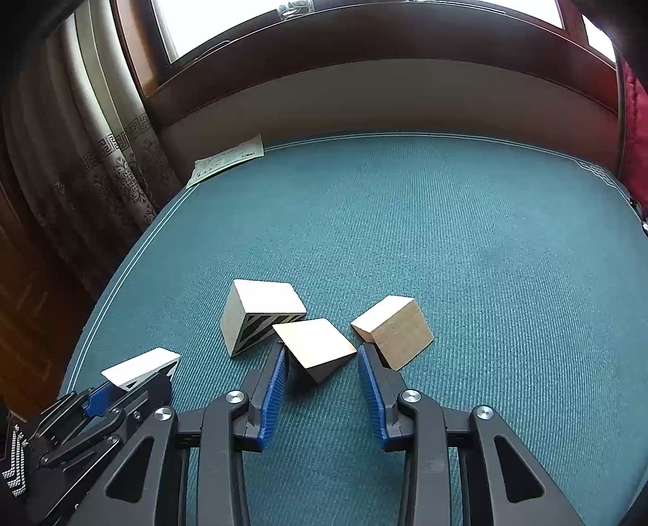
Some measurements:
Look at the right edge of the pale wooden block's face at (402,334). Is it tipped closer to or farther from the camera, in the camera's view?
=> Farther
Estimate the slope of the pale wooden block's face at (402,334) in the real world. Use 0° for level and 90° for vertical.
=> 45 deg
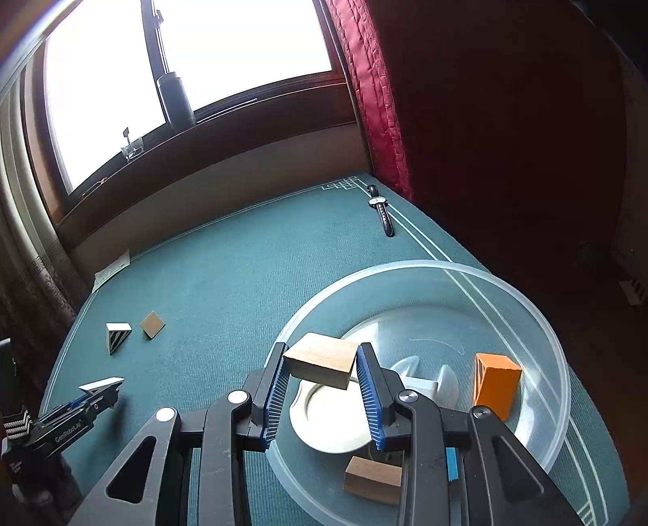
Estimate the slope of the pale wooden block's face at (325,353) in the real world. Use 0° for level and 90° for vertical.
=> 22 deg
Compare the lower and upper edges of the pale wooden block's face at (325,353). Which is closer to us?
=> Lower
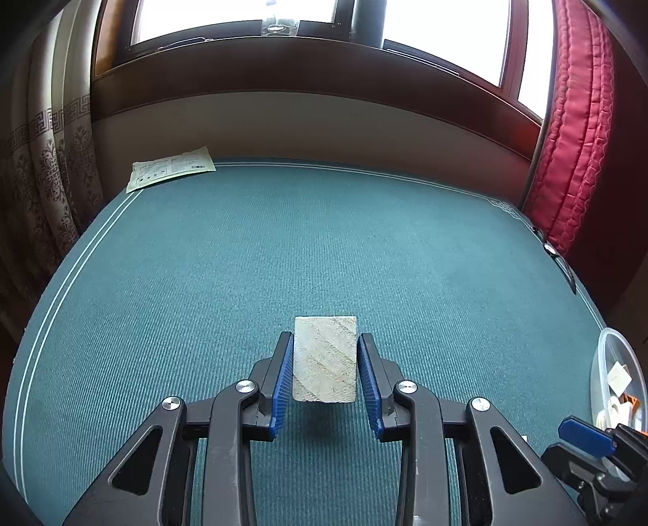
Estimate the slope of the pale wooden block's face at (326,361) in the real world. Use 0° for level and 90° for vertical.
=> 26 deg
